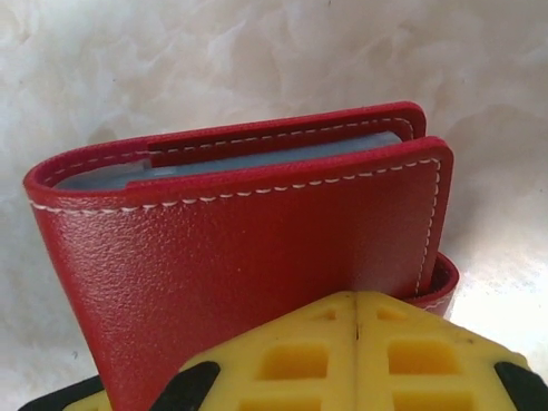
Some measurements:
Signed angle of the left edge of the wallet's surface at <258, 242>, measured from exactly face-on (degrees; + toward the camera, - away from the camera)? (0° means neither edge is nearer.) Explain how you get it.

Normal (right, down, forward): [0.11, 0.58, -0.81]
Result: 7

